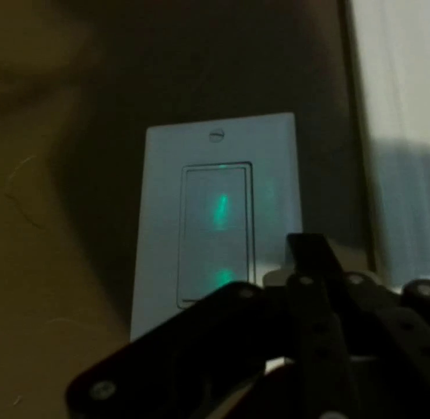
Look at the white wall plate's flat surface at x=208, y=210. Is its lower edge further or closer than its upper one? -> Closer.
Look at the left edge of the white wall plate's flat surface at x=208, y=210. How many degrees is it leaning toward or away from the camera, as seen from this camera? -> Away by 15°.
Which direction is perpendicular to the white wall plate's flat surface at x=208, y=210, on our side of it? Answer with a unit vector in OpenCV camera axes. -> x=-0.23, y=-0.35, z=-0.91
